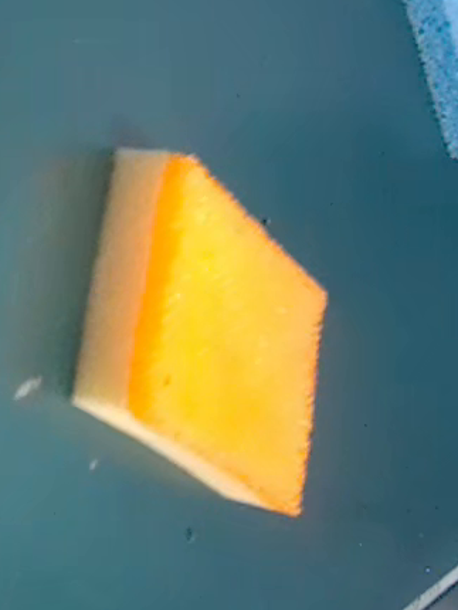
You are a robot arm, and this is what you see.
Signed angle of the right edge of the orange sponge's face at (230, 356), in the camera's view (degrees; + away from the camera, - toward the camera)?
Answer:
70
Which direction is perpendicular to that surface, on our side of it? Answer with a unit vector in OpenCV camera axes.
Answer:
[0.93, 0.11, -0.34]
